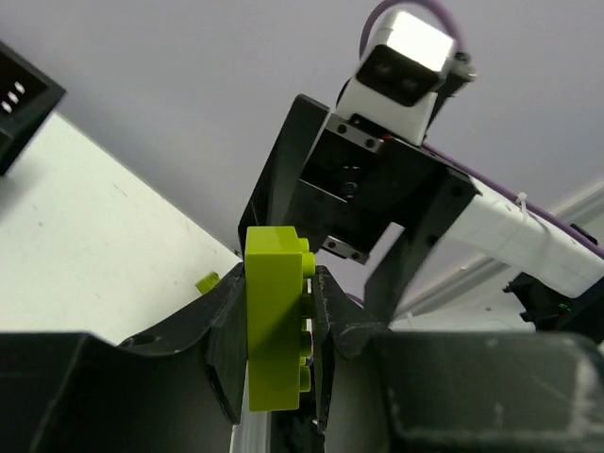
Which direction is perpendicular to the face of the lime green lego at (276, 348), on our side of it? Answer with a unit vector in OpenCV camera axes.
x=0.12, y=0.28, z=-0.95
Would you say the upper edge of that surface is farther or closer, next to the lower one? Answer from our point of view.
closer
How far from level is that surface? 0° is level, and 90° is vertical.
76°
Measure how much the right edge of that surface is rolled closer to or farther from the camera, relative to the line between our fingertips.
6° farther from the camera
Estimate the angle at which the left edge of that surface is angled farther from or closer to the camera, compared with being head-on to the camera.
4° closer to the camera
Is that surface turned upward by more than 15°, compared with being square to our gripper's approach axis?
yes
